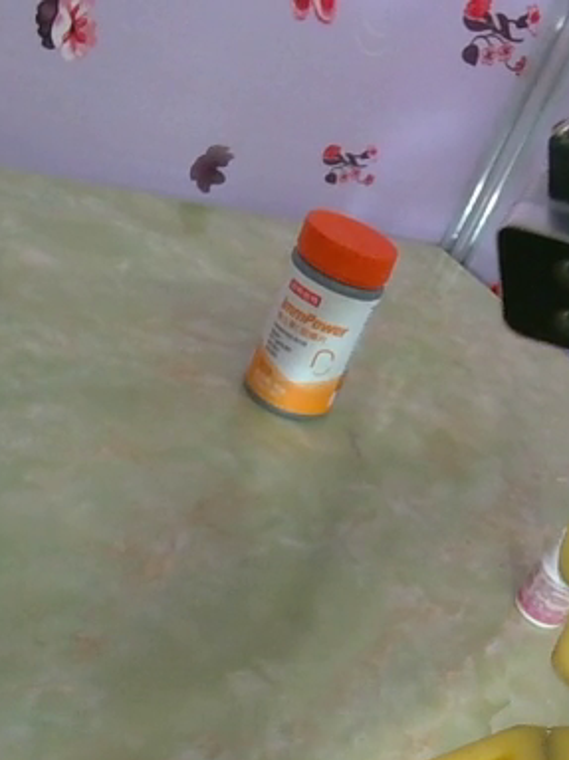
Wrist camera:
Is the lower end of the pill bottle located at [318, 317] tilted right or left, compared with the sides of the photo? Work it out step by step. Ends: lower [280, 413]; upper [356, 220]
Result: left
